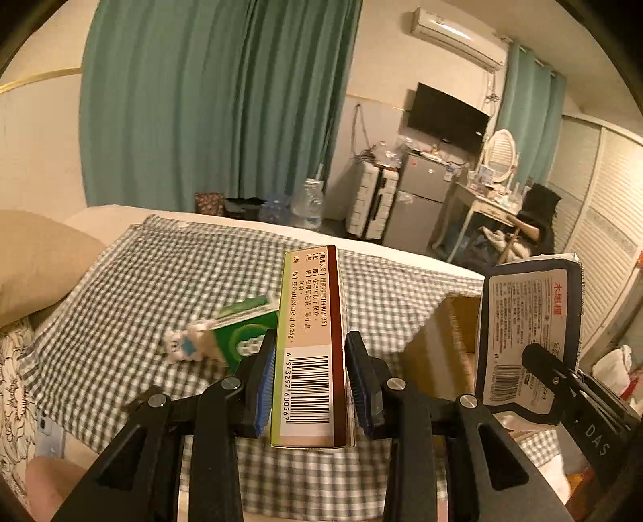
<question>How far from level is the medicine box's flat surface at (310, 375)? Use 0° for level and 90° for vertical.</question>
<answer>24 degrees</answer>
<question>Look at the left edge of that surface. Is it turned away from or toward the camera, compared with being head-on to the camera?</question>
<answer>away</answer>
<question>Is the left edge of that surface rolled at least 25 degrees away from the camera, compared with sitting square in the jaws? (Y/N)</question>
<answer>N</answer>
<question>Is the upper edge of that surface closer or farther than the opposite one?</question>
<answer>farther</answer>
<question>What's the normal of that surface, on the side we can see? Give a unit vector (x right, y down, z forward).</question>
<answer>x=-0.19, y=-0.65, z=-0.74</answer>
